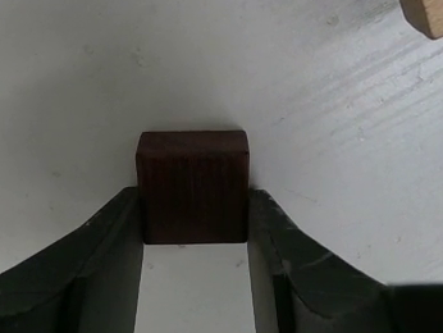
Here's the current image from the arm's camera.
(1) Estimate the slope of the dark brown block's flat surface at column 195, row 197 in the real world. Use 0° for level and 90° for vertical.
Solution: 2°
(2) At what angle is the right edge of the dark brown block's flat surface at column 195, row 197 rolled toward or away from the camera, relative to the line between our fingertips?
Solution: 1° away
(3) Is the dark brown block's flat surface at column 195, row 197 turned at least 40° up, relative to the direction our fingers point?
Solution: no
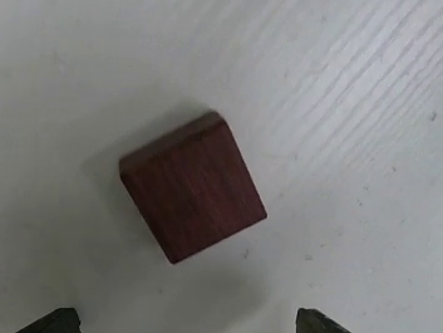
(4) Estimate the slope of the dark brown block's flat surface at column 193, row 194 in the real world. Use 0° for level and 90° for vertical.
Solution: 1°
